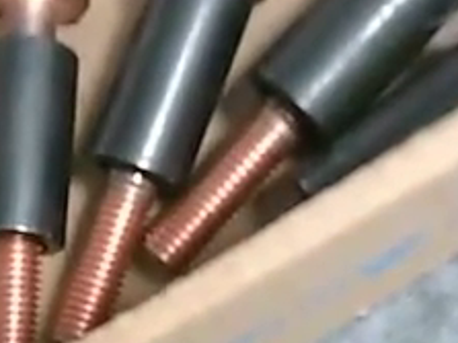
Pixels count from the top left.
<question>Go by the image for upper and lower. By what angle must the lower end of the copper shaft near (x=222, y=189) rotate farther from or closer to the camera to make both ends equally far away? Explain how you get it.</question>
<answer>Ends: lower (x=157, y=259); upper (x=291, y=114)
Axis, upper to lower (right, down, forward): x=-0.68, y=0.73, z=-0.09
Result: Turn it farther from the camera by 4°</answer>
